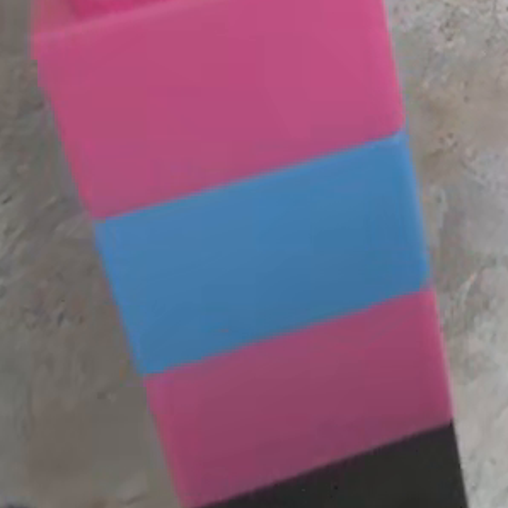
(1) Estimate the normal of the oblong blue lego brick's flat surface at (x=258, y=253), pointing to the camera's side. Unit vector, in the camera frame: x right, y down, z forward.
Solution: (0.12, 0.60, -0.79)
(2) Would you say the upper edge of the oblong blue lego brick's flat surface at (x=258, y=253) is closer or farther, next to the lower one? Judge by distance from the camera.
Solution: closer
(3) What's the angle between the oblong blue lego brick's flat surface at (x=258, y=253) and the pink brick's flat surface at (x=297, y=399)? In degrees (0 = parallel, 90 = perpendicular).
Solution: 1°
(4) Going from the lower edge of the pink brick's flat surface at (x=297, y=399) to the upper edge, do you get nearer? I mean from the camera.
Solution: yes
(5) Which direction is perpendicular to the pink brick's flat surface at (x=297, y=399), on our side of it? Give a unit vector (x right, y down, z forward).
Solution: (0.13, 0.60, -0.79)
